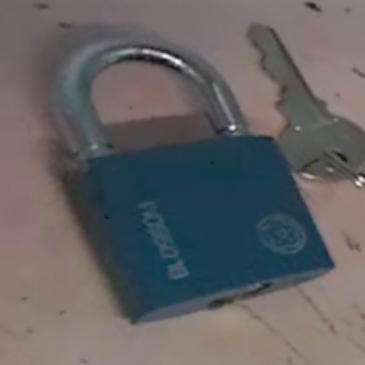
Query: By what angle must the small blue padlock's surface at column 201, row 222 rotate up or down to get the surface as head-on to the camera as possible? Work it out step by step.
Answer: Normal (right, down, forward): [0.36, -0.40, -0.85]
Result: turn it 24 degrees down
